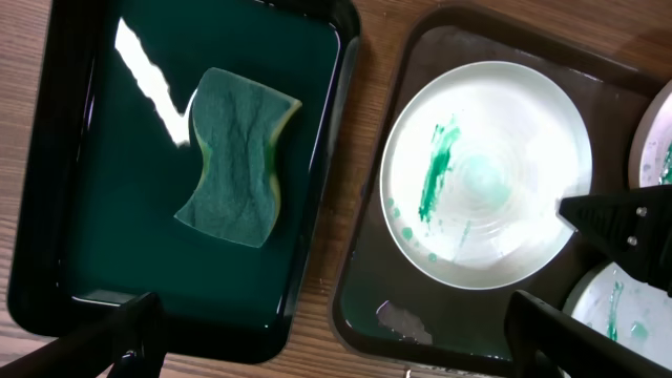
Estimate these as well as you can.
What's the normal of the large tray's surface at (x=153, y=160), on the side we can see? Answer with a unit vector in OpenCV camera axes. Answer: (0.13, 0.12, -0.98)
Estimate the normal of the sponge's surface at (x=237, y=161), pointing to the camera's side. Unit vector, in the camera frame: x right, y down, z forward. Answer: (0.11, 0.13, -0.99)
